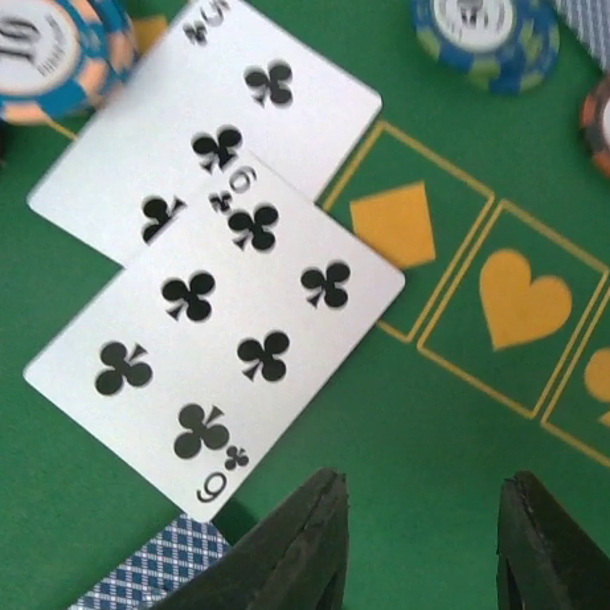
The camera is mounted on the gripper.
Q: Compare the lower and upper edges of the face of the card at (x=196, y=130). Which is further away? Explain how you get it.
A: Normal (right, down, forward): (-0.02, -0.12, -0.99)
Result: the upper edge
